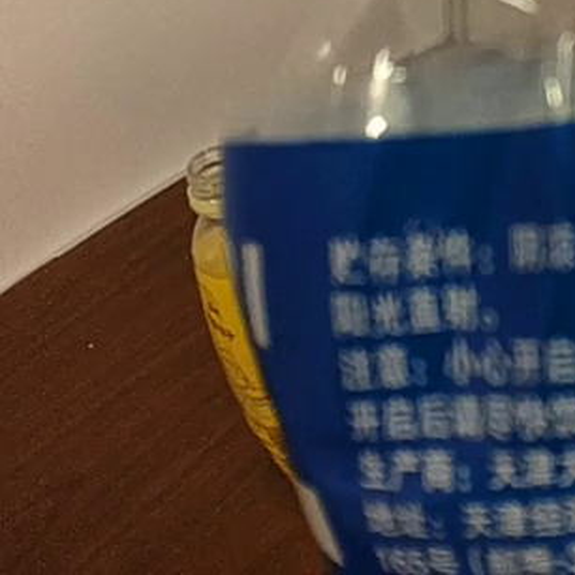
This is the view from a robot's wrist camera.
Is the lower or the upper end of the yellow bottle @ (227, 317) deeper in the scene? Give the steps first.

Ends: lower (281, 479); upper (191, 152)
Axis, upper to lower (right, down, forward): [0.15, 0.81, 0.57]
Result: lower

